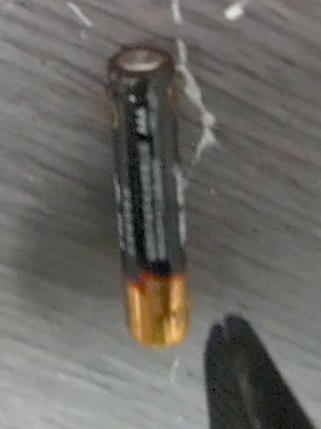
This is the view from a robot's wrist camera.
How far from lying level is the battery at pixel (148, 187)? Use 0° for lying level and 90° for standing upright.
4 deg.

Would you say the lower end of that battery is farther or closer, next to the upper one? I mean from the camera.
Farther.

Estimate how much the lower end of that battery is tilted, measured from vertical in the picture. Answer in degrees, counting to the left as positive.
-5

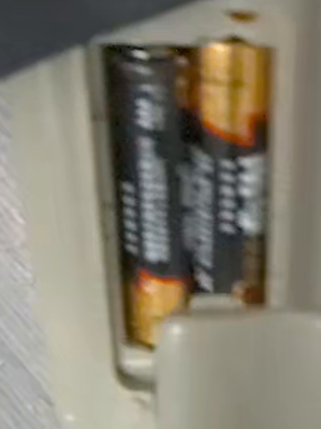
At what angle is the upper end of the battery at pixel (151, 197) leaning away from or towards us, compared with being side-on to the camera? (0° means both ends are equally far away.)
Towards by 27 deg.

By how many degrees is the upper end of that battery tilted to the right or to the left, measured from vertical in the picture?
0 deg.

